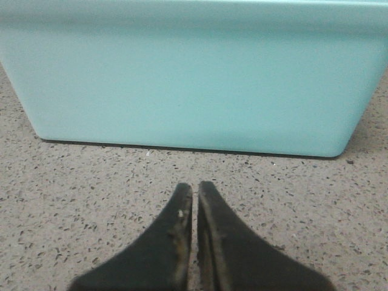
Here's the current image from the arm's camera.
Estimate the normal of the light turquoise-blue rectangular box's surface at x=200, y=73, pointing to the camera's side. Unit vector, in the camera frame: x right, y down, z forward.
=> (-0.09, 0.68, -0.73)
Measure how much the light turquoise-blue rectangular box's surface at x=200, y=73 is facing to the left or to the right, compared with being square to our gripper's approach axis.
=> to the left by 5 deg
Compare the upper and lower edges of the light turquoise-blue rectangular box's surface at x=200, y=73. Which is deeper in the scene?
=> the lower edge
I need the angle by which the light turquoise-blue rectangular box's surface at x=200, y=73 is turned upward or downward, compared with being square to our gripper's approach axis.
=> downward by 20 deg
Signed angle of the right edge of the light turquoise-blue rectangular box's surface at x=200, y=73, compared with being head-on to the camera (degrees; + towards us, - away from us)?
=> 5
